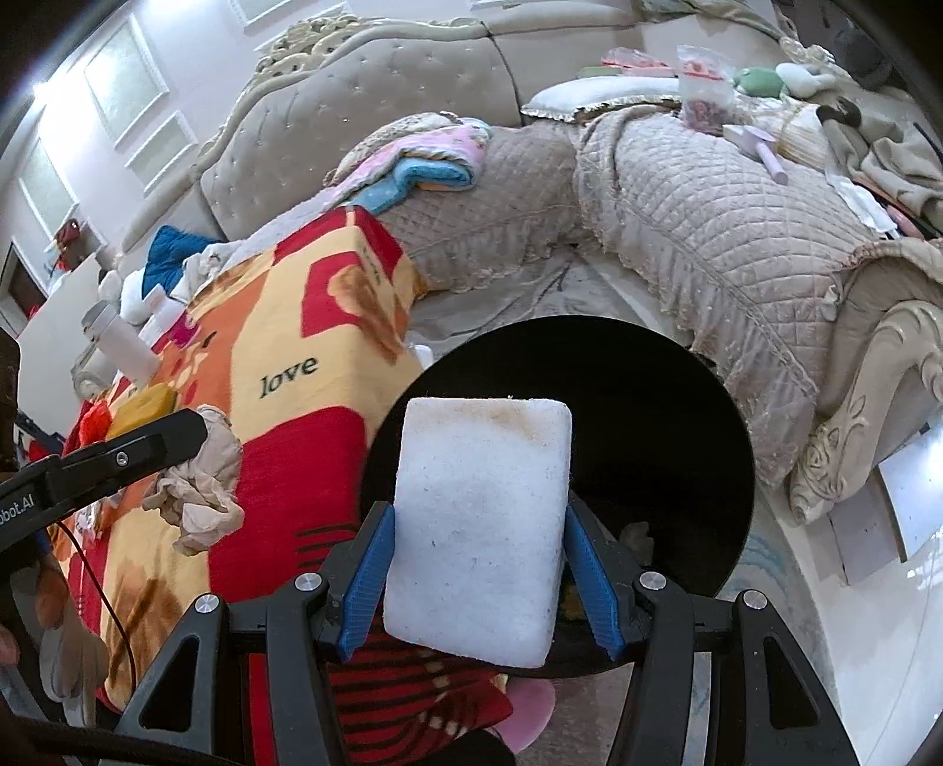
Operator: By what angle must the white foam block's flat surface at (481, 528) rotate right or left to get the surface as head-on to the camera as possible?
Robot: turn it 16° right
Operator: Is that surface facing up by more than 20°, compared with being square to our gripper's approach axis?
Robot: yes
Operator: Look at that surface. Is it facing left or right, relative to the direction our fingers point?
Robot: left
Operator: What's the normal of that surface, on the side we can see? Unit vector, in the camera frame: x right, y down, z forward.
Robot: (-0.29, -0.36, -0.89)
